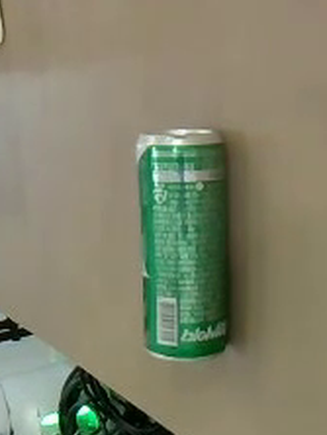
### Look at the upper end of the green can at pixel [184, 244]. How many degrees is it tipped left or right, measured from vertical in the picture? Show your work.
Ends: upper [178, 130]; lower [186, 359]
Result: left by 2 degrees

